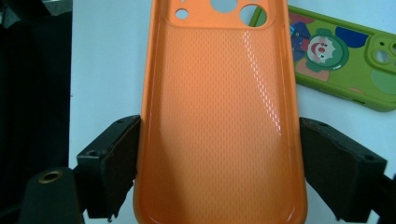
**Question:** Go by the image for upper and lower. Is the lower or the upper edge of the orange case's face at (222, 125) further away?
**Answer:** The upper edge.

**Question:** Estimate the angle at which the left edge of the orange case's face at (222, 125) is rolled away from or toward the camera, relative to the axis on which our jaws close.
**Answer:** 1° toward the camera.

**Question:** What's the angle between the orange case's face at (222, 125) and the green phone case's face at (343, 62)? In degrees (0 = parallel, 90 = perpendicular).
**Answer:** 4°.

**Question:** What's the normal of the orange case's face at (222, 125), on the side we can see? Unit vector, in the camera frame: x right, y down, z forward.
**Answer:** x=0.02, y=-0.27, z=-0.96

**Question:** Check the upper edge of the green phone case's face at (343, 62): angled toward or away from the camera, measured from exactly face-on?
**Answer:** Away from the camera.

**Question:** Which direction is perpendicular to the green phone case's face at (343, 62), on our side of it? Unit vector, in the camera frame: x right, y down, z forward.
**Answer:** x=-0.05, y=-0.28, z=-0.96

